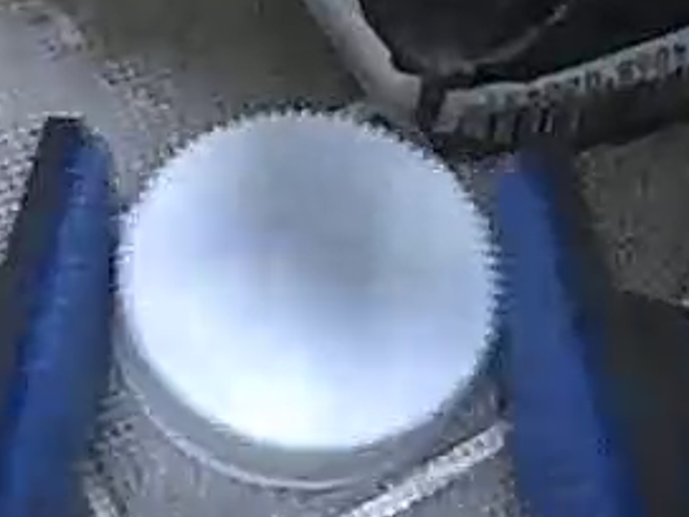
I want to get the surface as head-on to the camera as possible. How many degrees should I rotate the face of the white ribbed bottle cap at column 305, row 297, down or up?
Turn it 15° down

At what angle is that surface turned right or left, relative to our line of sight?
3° right

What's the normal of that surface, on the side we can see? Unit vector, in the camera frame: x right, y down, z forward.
x=0.07, y=-0.29, z=-0.95

